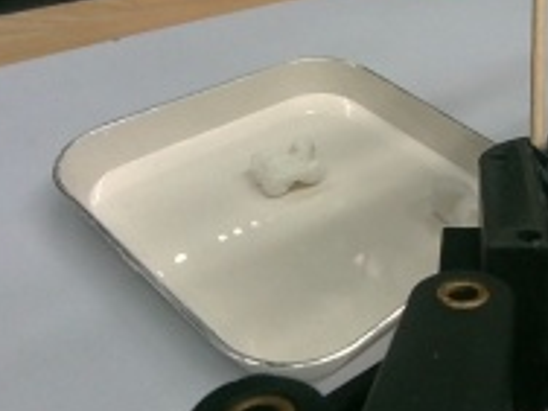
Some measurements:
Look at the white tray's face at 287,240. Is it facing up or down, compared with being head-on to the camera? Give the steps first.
Normal (right, down, forward): x=-0.04, y=-0.74, z=-0.67
Result: Up
